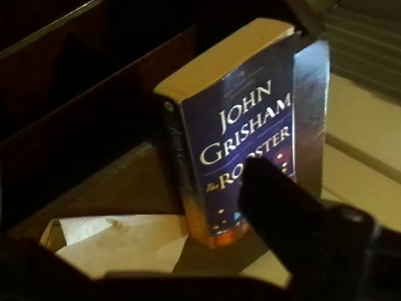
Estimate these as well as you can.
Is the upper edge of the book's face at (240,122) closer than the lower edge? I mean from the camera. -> Yes.
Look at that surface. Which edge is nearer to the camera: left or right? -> The left edge.
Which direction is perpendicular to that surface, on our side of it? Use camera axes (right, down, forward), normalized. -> (0.68, 0.48, -0.55)
